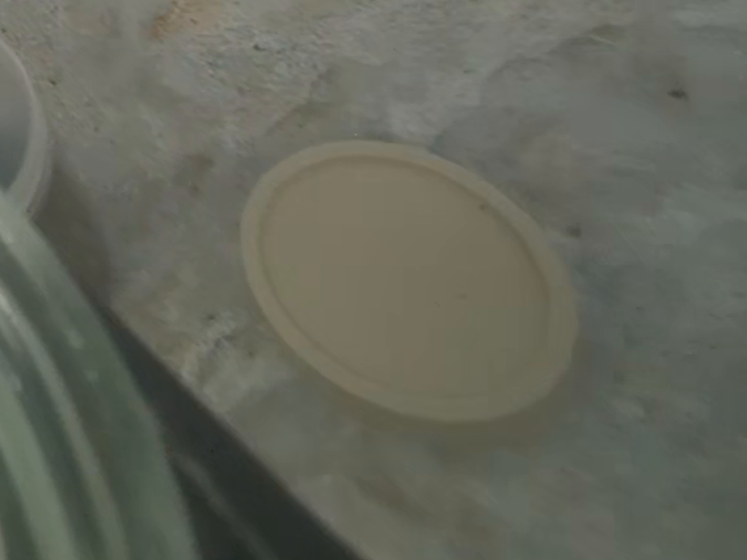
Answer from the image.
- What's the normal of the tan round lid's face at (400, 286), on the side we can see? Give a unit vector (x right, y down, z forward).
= x=-0.04, y=-0.22, z=-0.98
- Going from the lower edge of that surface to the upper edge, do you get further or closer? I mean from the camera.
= further
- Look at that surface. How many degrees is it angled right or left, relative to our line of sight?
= 1° left
